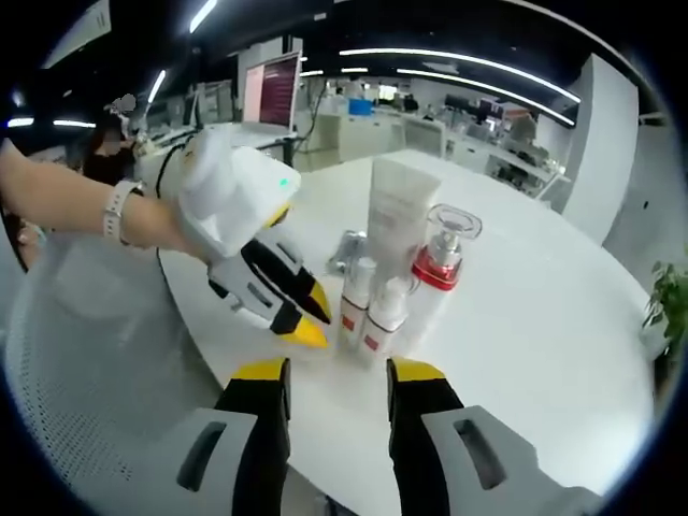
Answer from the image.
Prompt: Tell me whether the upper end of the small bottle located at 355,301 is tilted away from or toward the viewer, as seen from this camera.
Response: toward the viewer

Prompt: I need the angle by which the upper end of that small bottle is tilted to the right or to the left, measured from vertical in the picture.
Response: 11 degrees to the right

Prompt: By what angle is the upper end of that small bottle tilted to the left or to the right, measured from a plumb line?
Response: 2 degrees to the right

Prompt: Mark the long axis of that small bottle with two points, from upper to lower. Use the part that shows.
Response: 363,256 and 346,345

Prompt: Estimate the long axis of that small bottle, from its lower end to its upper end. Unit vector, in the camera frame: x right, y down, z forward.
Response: (0.10, -0.82, -0.56)

